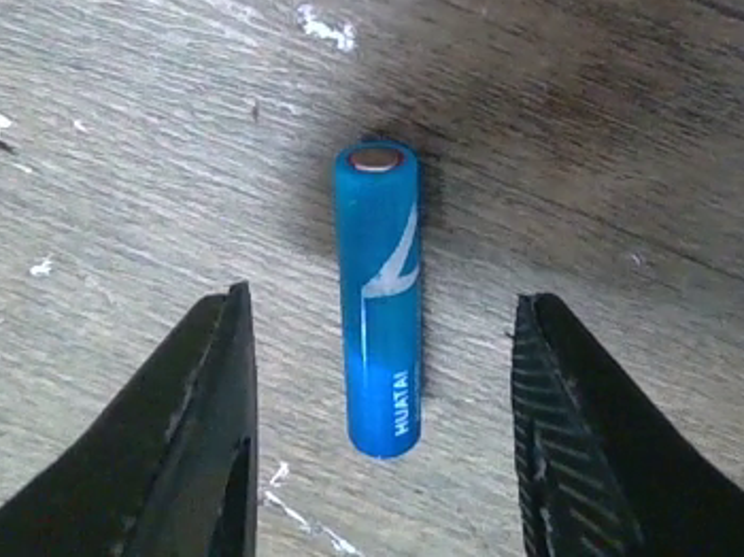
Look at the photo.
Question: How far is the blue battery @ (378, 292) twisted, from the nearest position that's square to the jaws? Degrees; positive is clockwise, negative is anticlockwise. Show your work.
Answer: Ends: upper (369, 141); lower (388, 458)
Axis, lower to upper (right, down, forward): (-0.06, -0.83, -0.55)
Fingers: (0.05, -0.65, 0.76)
Result: -2

